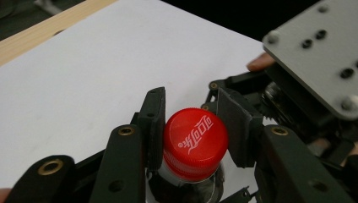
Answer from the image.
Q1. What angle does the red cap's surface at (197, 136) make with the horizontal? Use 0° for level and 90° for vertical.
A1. 2 degrees

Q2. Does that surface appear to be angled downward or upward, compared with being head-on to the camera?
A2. up

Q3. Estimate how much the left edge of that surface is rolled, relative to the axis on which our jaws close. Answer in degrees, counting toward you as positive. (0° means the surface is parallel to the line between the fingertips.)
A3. 5

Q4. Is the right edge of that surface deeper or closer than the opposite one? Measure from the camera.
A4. deeper

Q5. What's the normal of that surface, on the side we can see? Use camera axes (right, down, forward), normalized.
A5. (0.09, -0.56, -0.82)

